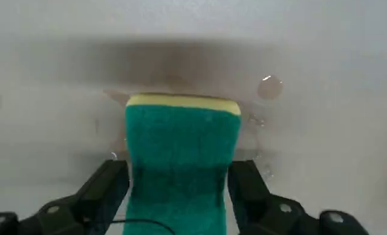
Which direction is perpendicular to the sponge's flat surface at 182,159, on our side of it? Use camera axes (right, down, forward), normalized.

(0.01, 0.30, -0.95)

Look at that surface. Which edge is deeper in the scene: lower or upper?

Lower

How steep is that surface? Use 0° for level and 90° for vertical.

5°

